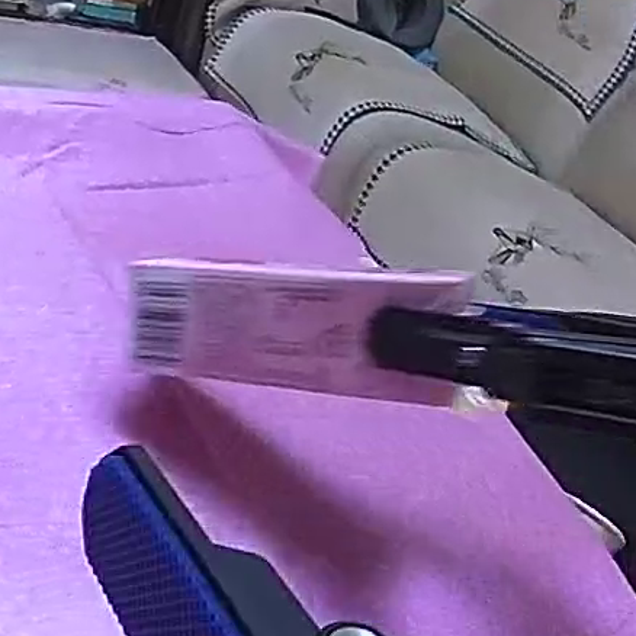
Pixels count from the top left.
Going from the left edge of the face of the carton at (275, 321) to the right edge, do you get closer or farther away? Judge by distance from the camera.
Closer.
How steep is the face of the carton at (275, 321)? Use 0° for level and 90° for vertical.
85°.
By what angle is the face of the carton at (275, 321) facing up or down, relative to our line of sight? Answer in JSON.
{"direction": "down", "degrees": 19}
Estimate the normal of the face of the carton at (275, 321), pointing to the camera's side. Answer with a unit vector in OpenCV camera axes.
[-0.22, 0.32, -0.92]
